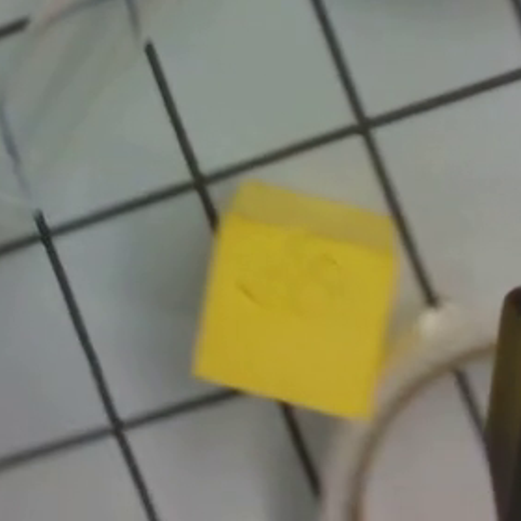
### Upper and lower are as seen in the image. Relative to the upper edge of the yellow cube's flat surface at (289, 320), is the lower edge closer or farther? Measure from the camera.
farther

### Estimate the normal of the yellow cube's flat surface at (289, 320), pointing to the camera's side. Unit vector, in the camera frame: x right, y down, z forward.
[-0.11, 0.21, -0.97]

